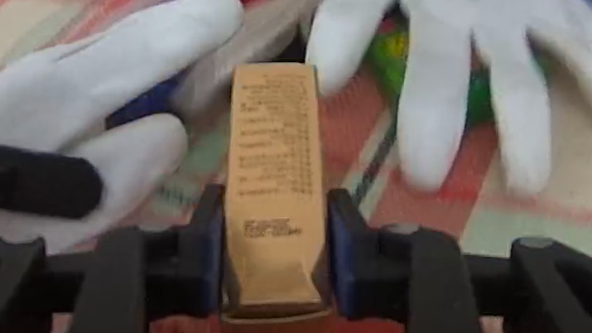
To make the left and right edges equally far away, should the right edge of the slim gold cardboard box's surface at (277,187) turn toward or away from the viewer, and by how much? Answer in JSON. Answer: {"turn": "away", "degrees": 4}
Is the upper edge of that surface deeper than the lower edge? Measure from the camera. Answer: yes
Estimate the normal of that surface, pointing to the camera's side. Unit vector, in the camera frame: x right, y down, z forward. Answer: x=-0.03, y=-0.64, z=-0.77
